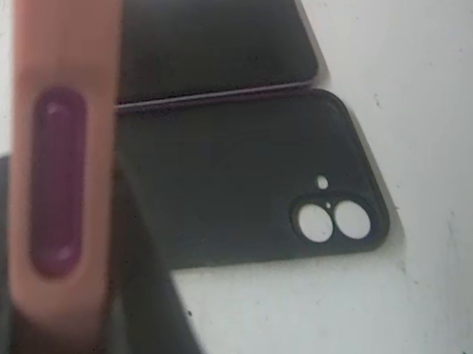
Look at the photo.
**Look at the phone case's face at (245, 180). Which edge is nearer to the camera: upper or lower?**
lower

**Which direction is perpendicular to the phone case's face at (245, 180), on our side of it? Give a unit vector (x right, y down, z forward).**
[0.08, -0.37, -0.93]

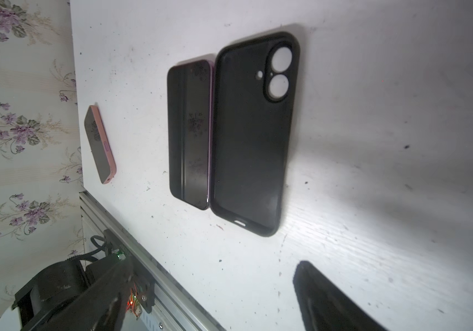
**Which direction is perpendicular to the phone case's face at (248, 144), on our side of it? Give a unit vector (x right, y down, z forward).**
[-0.55, 0.14, -0.82]

